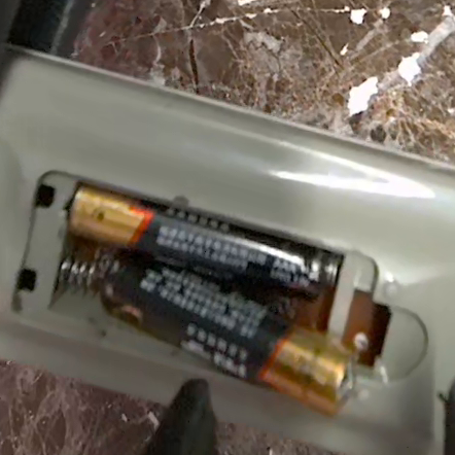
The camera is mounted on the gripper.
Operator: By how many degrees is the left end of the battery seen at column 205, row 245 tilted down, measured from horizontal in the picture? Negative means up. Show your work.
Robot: Ends: left column 69, row 205; right column 337, row 283
Result: -16
